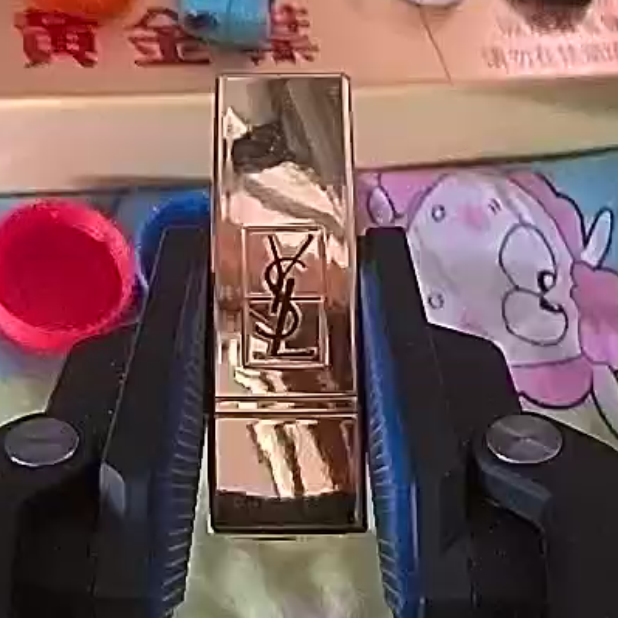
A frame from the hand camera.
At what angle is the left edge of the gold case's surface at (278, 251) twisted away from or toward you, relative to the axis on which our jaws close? 0 degrees
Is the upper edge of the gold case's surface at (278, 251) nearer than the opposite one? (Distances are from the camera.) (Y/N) N
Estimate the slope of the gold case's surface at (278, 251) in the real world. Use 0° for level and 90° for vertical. 15 degrees
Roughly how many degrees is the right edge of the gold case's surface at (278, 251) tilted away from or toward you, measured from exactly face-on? 0 degrees
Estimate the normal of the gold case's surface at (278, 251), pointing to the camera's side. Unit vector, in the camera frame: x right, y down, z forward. [0.03, -0.33, -0.94]
